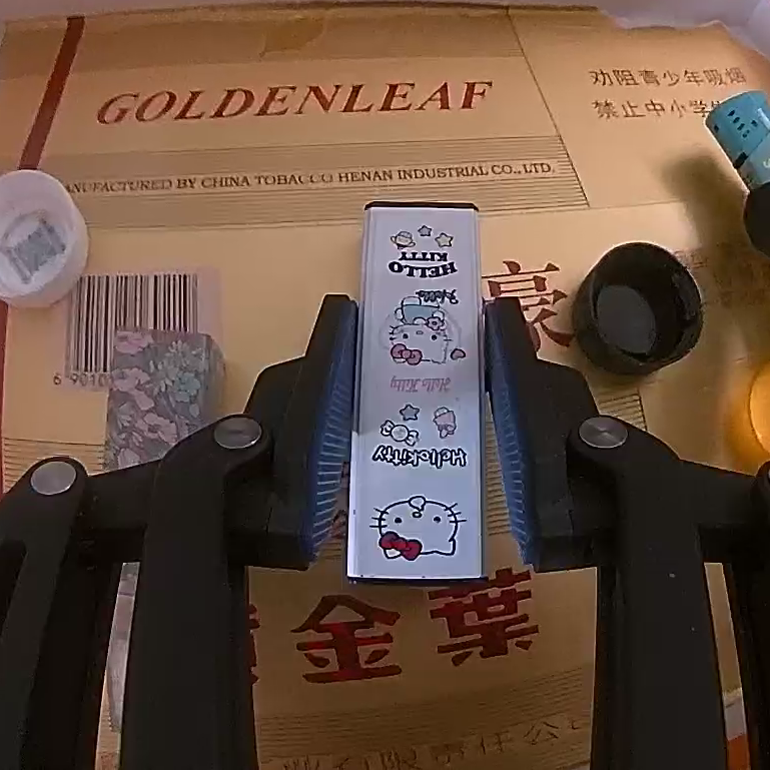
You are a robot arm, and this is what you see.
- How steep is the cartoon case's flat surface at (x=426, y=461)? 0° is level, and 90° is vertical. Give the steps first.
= Normal (right, down, forward): x=-0.08, y=-0.20, z=-0.98
Up: x=0.08, y=-0.28, z=-0.96
Result: 11°.
